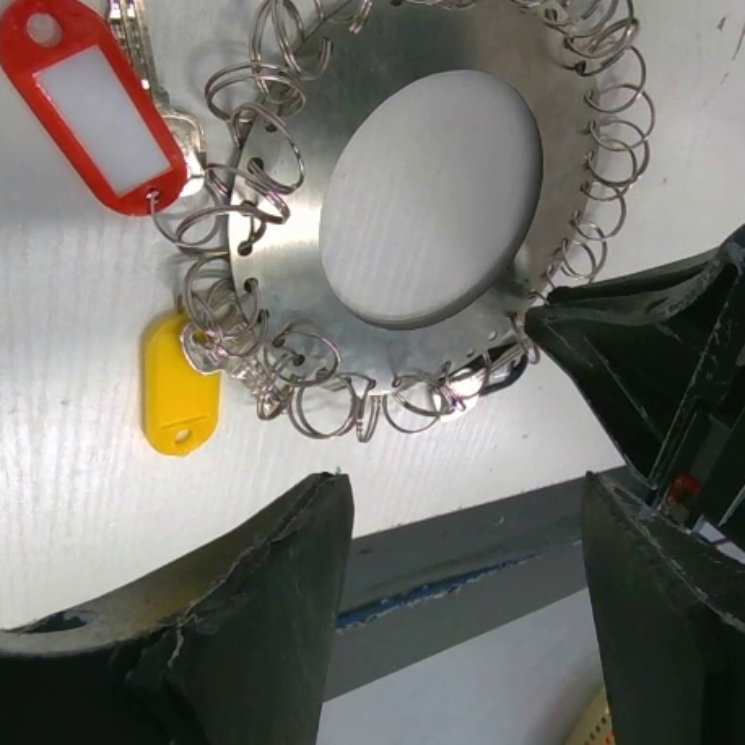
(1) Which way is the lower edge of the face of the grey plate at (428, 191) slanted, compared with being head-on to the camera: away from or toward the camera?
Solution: away from the camera
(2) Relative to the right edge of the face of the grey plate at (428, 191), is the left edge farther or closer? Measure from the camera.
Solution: closer
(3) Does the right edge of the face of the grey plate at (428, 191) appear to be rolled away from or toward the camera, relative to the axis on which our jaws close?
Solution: away from the camera
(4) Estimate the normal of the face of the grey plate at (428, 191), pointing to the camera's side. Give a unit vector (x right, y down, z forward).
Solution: [0.52, 0.55, -0.66]
